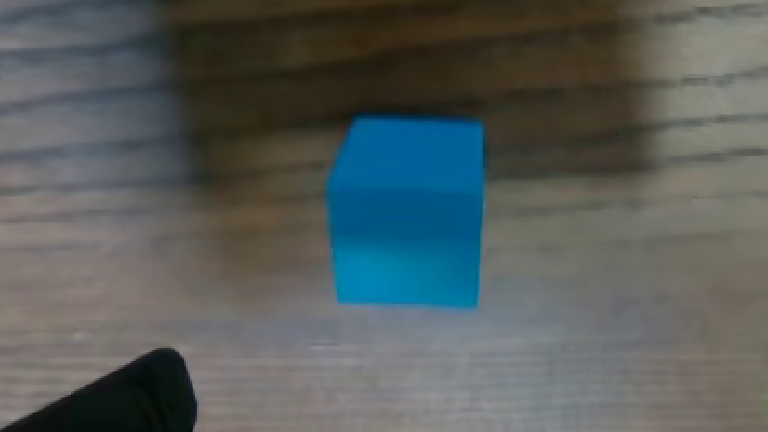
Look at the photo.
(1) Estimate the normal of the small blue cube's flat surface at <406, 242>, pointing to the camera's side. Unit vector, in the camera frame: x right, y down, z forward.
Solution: x=-0.14, y=0.52, z=-0.84
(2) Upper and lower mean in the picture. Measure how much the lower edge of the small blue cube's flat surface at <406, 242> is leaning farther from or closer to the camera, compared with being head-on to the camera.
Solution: farther by 34 deg
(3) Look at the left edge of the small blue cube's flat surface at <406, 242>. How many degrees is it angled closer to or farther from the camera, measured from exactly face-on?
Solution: farther by 7 deg
